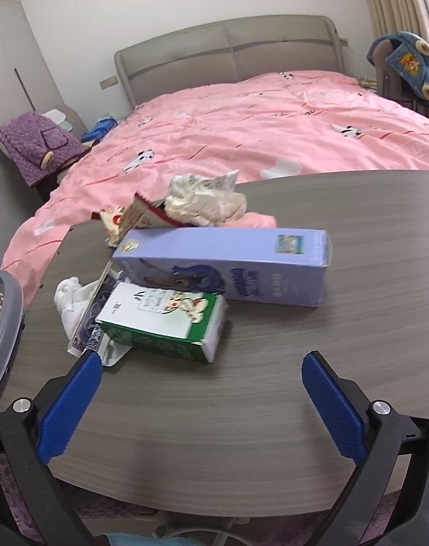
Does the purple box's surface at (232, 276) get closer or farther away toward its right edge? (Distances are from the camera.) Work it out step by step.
Normal (right, down, forward): [-0.27, 0.74, -0.61]
Result: closer

